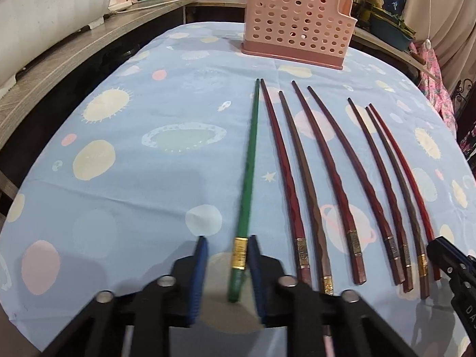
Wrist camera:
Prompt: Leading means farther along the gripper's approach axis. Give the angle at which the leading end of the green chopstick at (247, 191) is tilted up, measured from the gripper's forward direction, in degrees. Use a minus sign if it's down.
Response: 43

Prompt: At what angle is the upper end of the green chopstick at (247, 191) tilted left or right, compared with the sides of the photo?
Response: 6 deg right

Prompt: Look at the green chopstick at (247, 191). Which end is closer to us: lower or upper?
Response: lower

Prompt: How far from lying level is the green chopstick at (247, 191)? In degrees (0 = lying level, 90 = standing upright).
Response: 0 deg

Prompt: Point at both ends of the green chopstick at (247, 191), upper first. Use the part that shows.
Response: (257, 79) and (232, 303)

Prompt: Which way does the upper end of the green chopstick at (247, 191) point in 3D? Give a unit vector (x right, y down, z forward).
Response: (0.11, -0.82, 0.57)

